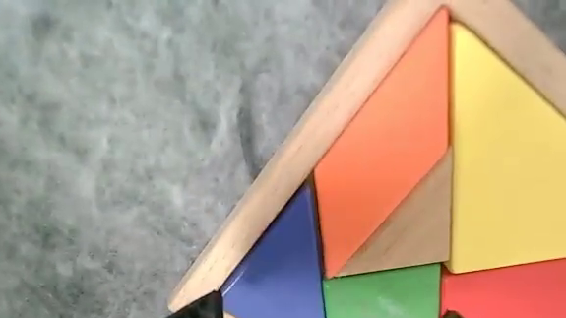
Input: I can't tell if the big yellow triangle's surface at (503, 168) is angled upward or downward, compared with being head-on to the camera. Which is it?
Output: down
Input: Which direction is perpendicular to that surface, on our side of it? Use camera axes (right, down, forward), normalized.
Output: (0.05, 0.25, -0.97)
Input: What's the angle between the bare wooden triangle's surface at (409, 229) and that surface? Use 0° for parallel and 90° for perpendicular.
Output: 1 degree
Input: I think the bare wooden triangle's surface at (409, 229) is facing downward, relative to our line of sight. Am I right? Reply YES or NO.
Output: YES
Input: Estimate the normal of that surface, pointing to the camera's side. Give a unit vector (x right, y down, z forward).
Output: (0.04, 0.26, -0.96)
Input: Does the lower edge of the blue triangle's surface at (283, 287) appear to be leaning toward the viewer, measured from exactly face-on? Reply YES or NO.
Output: NO
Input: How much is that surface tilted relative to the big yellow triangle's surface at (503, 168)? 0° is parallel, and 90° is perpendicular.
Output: 2 degrees
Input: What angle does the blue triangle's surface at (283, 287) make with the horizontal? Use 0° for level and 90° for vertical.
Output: 1 degree
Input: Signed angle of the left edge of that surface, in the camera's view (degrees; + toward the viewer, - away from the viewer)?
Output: 2
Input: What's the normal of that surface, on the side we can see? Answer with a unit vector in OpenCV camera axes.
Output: (0.02, 0.27, -0.96)
